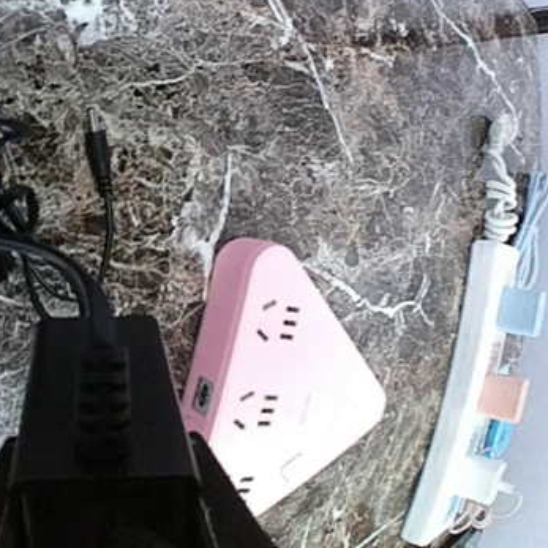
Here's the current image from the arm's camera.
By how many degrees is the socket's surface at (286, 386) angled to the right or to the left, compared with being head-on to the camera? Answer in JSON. {"direction": "right", "degrees": 41}
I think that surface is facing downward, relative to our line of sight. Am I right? Yes.
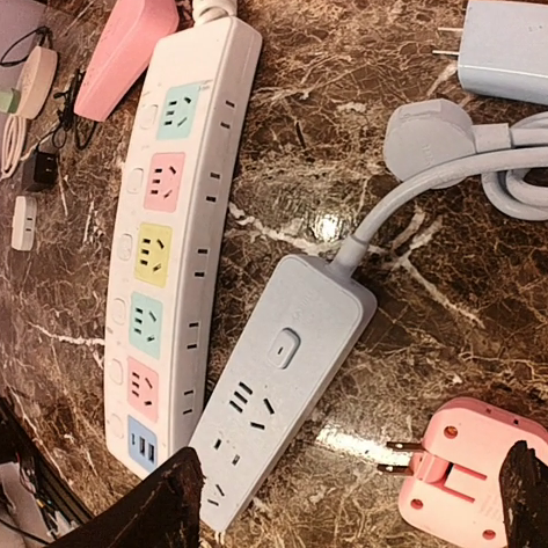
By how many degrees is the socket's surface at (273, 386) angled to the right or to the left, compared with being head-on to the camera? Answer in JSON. {"direction": "left", "degrees": 32}
